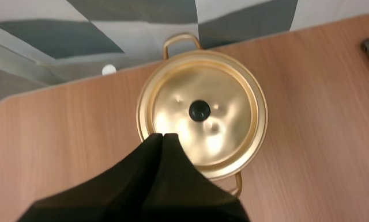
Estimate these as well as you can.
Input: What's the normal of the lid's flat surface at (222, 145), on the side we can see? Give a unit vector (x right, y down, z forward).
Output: [-0.09, -0.14, -0.99]
